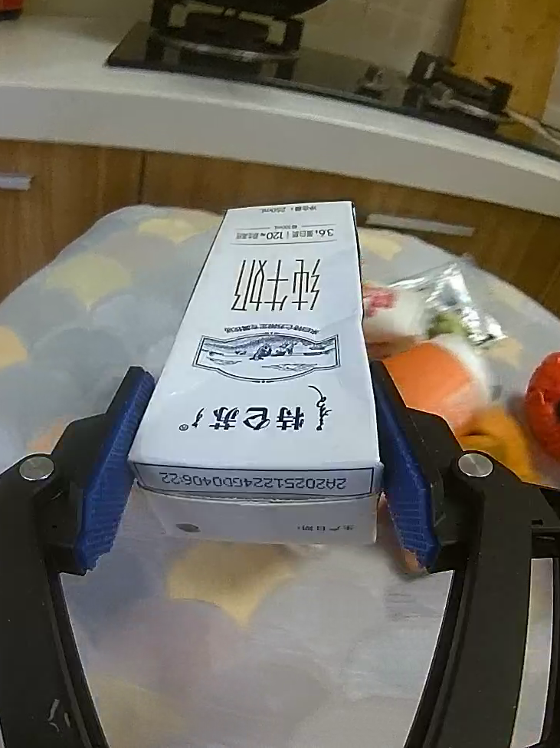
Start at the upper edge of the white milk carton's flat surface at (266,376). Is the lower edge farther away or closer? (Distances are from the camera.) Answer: Closer.
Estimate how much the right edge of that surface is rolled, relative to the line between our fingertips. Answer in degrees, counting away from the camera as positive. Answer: -7
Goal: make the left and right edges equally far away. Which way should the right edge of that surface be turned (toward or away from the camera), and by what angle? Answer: Turn it 9 degrees away from the camera.
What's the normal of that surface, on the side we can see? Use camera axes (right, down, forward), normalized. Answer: (-0.09, -0.74, -0.67)
